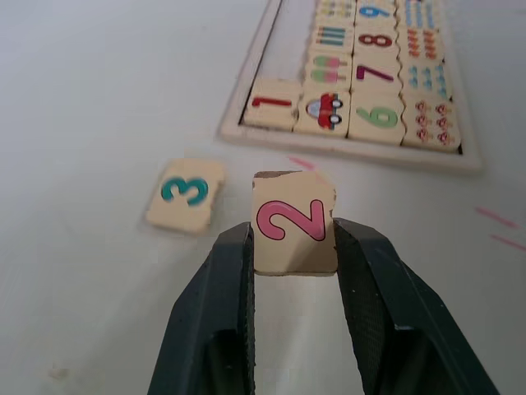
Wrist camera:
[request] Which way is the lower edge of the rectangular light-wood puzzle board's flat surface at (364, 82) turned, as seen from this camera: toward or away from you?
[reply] toward me
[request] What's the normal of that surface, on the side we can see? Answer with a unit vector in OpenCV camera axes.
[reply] x=-0.01, y=-0.56, z=-0.83
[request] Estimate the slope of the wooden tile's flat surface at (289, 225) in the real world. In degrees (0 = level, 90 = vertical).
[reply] 11 degrees
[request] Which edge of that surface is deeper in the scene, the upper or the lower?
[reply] the upper edge
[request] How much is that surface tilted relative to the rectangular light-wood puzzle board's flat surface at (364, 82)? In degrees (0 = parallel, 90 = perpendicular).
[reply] 11 degrees
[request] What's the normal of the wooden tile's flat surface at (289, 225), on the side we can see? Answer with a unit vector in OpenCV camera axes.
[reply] x=-0.01, y=-0.39, z=-0.92
